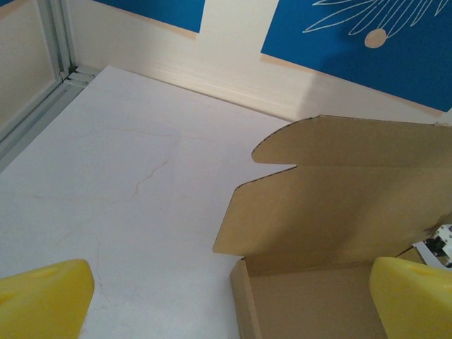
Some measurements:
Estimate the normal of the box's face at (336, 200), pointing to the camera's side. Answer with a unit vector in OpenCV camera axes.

[0.15, 0.73, -0.67]

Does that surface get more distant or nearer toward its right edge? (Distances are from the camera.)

More distant

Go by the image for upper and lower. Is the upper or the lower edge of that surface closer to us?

Upper

